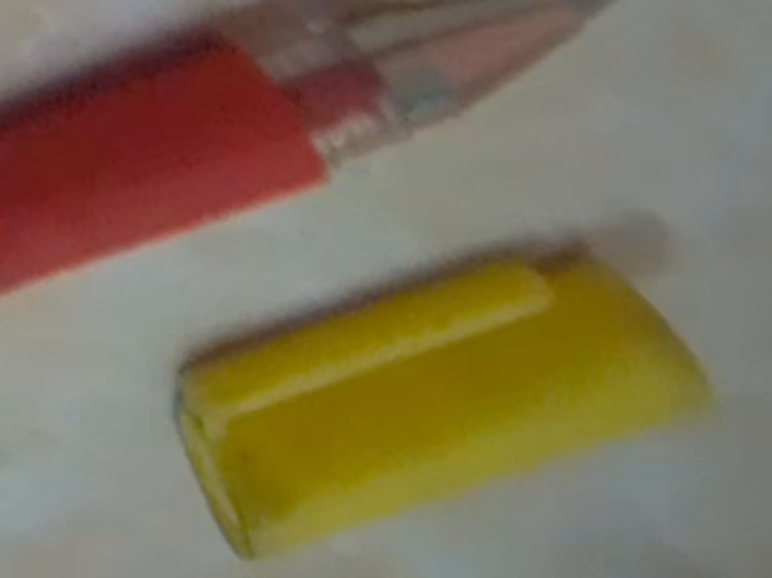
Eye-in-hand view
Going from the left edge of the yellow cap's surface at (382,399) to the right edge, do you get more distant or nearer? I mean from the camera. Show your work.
Normal (right, down, forward): [0.23, 0.10, -0.97]
Result: More distant.
